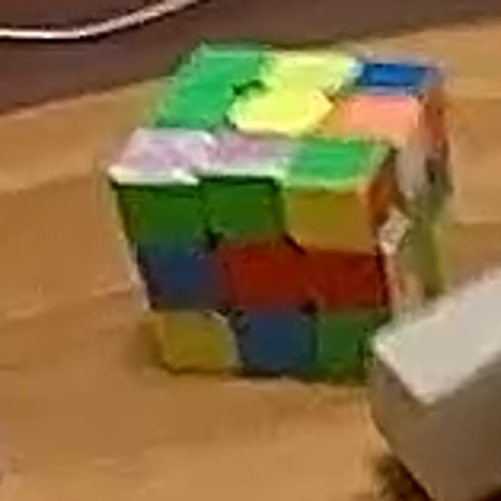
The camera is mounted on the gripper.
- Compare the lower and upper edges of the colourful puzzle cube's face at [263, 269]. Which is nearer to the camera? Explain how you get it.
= Normal (right, down, forward): x=-0.30, y=0.56, z=-0.77
Result: the upper edge
